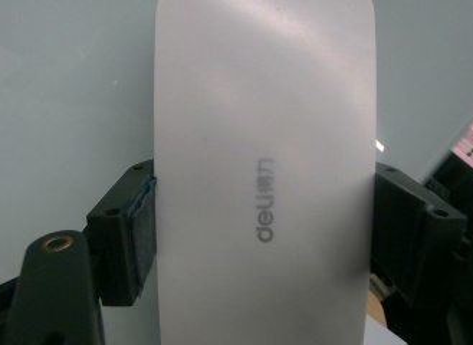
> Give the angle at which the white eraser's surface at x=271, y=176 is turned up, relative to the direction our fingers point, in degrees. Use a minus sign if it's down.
17
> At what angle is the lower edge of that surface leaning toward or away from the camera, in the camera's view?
Away by 1 deg
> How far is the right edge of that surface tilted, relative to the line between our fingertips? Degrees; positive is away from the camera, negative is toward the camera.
-1
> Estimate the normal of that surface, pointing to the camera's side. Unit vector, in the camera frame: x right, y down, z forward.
[0.00, 0.01, -1.00]
